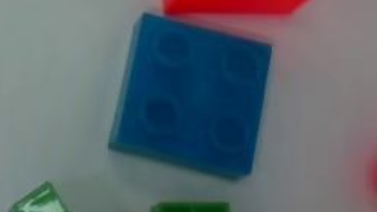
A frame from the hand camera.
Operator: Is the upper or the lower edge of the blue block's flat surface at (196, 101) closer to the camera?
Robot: lower
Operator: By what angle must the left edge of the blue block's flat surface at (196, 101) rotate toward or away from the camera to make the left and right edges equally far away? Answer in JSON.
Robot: {"turn": "away", "degrees": 16}
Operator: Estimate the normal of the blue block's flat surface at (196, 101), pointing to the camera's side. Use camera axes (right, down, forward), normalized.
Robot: [0.27, -0.17, -0.95]
